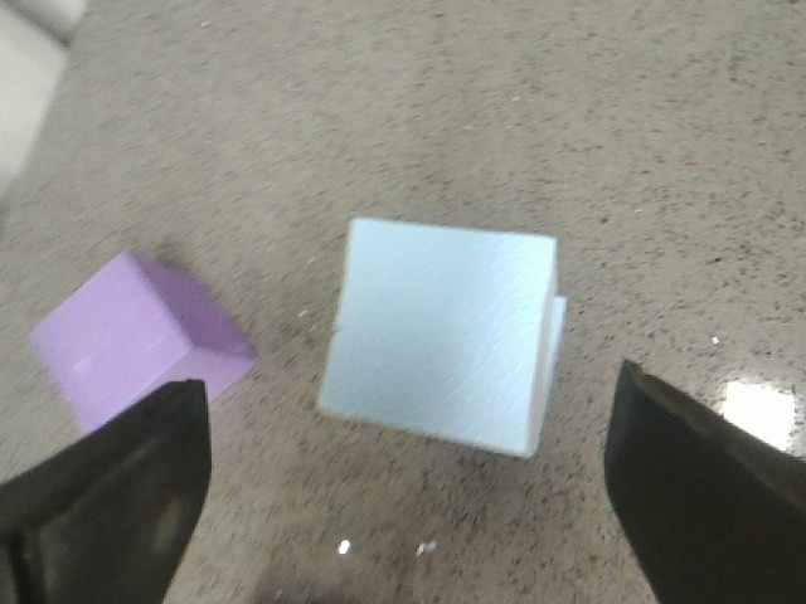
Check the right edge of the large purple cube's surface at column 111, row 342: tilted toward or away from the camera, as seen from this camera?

Toward.

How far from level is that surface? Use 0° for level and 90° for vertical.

1 degree.

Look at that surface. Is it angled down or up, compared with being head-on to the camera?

Up.

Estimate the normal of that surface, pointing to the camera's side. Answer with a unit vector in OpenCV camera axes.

[-0.22, -0.18, -0.96]

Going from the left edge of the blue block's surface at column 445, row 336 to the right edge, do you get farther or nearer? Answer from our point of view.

Nearer.

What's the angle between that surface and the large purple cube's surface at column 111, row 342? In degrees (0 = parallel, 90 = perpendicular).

1 degree.

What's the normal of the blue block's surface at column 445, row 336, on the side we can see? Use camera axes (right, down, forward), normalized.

[-0.25, -0.19, -0.95]

